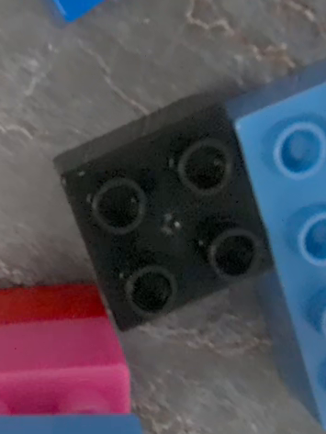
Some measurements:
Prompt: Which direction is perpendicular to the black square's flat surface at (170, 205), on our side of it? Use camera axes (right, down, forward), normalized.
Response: [0.28, 0.24, -0.93]

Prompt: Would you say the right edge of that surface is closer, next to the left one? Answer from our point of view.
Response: no

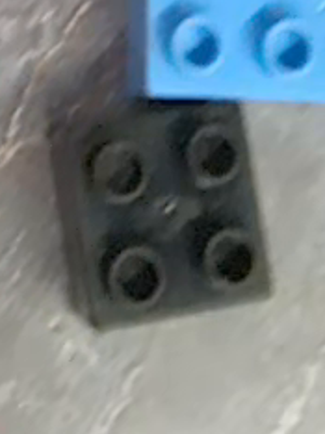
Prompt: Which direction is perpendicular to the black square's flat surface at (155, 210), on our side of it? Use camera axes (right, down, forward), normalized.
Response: [0.19, 0.04, -0.98]

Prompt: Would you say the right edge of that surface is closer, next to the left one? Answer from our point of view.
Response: no

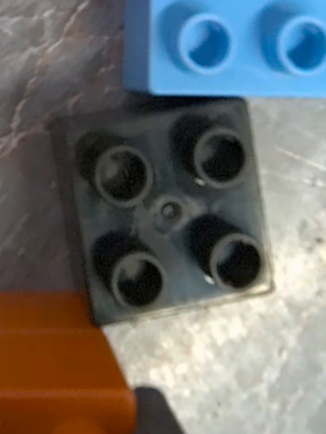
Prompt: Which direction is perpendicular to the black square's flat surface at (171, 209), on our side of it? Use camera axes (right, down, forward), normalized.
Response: [0.27, 0.23, -0.93]

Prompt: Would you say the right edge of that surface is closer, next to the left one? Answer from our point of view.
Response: no

